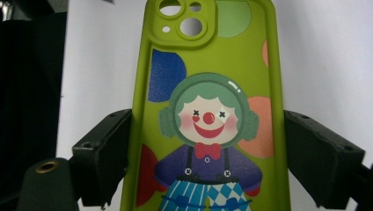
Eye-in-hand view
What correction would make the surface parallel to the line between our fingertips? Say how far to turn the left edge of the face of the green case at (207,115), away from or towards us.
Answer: turn it towards us by 1 degree
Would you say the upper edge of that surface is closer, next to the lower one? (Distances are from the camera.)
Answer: no
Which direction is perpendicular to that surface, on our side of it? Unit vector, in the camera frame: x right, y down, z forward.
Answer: [-0.01, -0.26, -0.97]
